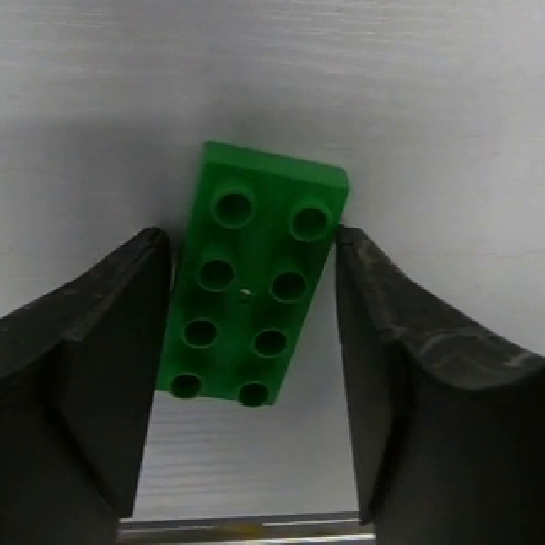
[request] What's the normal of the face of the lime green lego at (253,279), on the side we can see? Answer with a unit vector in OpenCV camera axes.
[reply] (0.03, 0.58, -0.81)
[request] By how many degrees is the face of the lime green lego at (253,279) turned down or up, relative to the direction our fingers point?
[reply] up by 24 deg
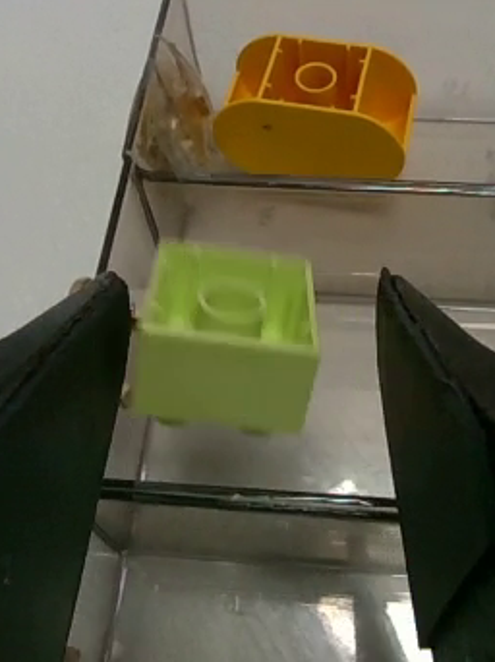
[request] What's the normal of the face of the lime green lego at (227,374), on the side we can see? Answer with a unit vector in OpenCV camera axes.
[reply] (-0.15, 0.63, -0.76)
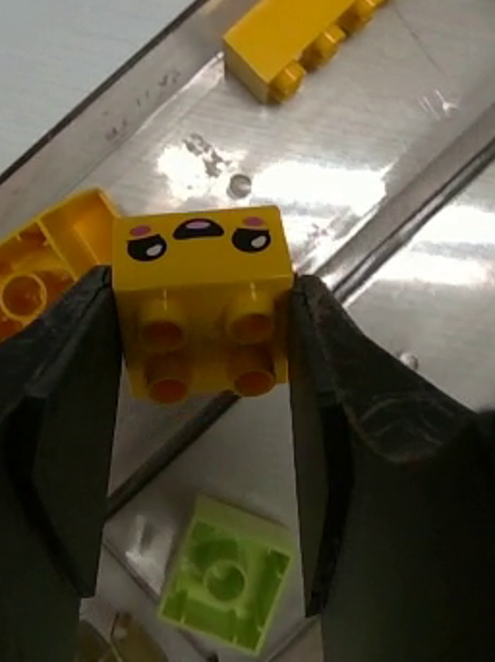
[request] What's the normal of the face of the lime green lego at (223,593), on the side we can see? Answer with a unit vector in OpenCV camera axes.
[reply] (0.02, 0.03, -1.00)
